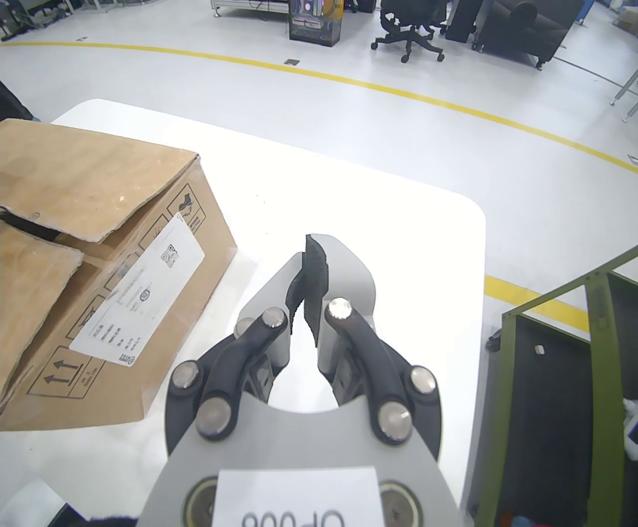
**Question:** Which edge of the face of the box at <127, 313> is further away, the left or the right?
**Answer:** right

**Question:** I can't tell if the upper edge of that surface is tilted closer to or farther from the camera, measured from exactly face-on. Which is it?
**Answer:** closer

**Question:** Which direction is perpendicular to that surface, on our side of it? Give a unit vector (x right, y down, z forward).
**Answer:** [0.94, 0.31, -0.12]

